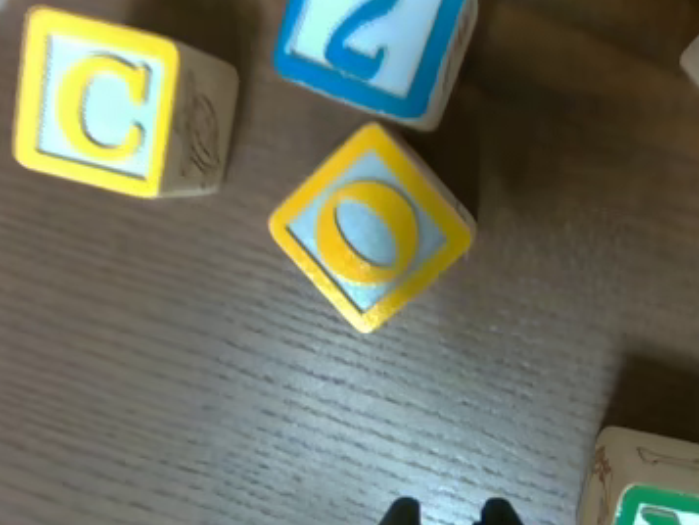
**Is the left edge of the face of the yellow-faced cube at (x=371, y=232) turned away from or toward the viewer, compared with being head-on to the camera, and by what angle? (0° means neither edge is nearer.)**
10 degrees away

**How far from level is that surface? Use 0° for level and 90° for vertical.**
1 degree

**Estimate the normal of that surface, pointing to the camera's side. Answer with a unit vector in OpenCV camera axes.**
x=-0.21, y=0.14, z=-0.97

